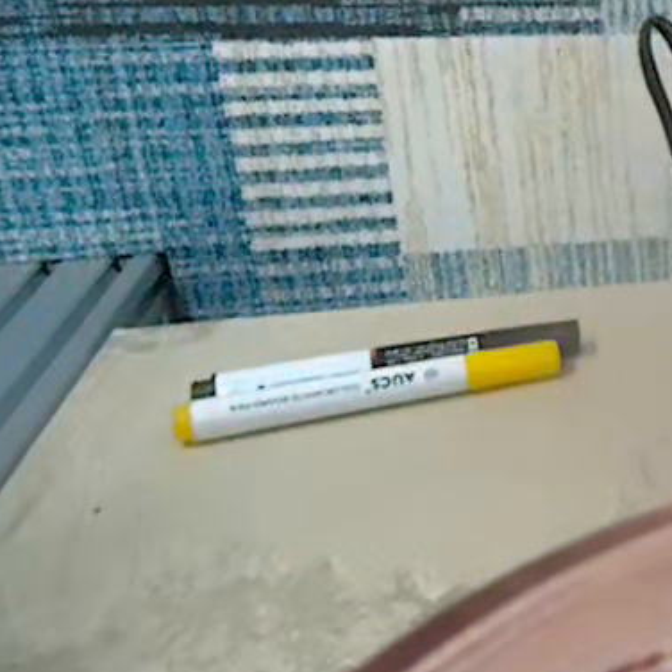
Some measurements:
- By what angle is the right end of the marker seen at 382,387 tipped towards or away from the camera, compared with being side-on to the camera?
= Towards by 4°.
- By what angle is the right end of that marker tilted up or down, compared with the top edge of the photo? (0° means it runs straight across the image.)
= Up by 10°.
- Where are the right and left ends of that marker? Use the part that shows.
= 563,355 and 175,425
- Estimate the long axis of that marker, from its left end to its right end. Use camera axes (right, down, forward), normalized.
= (0.98, -0.15, -0.09)
